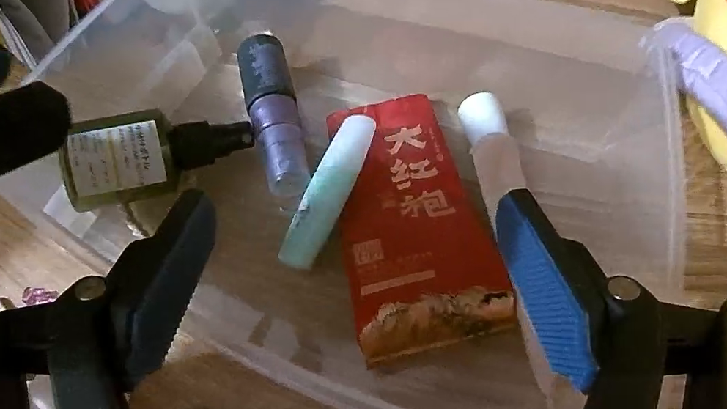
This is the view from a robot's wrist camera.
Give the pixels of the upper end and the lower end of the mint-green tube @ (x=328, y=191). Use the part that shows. (x=366, y=115) and (x=289, y=266)
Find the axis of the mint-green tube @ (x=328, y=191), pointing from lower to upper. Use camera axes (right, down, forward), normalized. x=0.37, y=-0.83, z=0.40
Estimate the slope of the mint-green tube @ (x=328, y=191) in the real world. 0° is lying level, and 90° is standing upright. 0 deg
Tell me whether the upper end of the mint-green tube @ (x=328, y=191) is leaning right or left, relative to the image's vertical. right
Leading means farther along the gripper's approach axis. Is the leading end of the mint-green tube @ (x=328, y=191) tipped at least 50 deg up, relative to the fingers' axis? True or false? false
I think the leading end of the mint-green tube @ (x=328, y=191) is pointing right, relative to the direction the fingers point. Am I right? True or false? true
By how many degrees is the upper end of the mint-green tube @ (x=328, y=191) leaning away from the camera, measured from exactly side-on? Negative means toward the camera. 24
